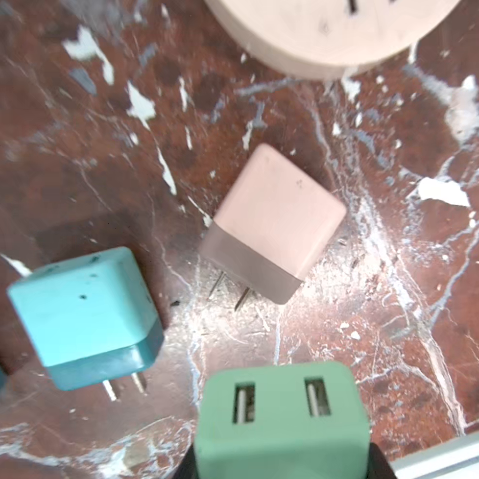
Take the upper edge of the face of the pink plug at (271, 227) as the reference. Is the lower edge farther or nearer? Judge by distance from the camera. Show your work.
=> Normal (right, down, forward): x=-0.02, y=0.25, z=-0.97
Result: Farther
